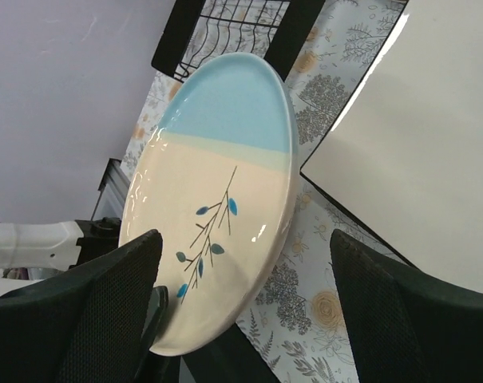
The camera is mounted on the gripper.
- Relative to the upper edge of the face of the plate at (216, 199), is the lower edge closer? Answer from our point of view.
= yes
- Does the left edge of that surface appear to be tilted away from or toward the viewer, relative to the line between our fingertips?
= away
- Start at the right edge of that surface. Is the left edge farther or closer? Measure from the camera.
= farther
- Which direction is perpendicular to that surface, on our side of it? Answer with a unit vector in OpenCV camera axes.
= (-0.75, -0.27, -0.60)
